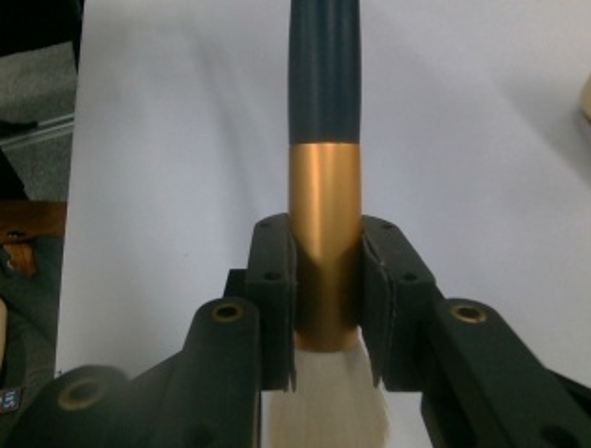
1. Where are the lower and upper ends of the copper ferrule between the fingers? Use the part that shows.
[329, 350] and [324, 142]
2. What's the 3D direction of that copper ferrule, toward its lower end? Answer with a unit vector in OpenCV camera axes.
[0.04, 0.99, 0.15]
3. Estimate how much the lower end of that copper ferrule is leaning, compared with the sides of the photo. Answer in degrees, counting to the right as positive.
2
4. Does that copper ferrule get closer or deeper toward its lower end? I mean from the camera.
Deeper
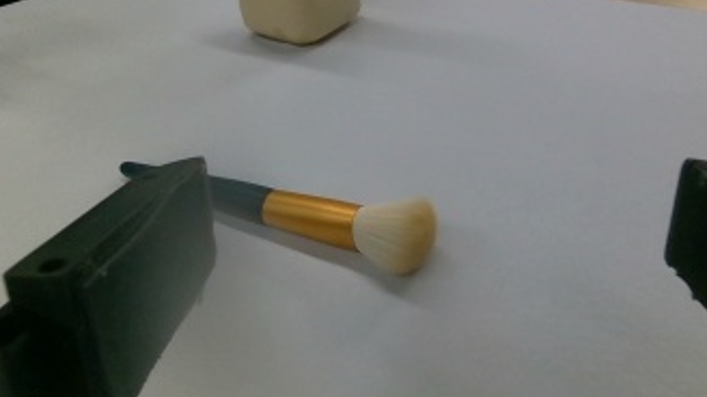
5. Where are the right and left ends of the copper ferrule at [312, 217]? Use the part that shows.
[360, 229] and [264, 205]
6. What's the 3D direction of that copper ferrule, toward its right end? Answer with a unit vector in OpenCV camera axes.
[0.88, 0.21, -0.42]
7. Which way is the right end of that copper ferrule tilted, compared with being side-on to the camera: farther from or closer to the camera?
Closer
